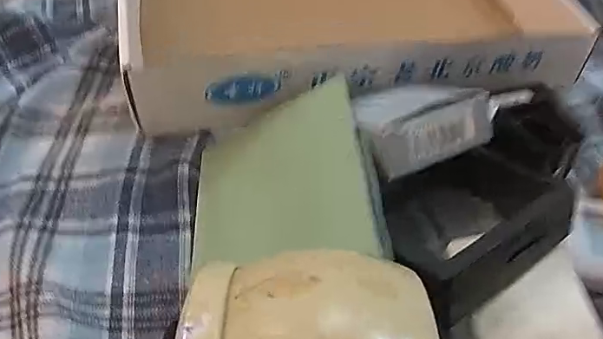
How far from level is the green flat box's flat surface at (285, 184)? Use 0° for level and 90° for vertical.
34°.
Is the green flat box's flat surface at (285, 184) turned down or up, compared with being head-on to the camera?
Up.
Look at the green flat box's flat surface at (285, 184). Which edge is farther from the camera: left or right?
The left edge.
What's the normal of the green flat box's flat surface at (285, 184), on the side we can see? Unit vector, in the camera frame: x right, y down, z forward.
(-0.52, -0.63, -0.57)
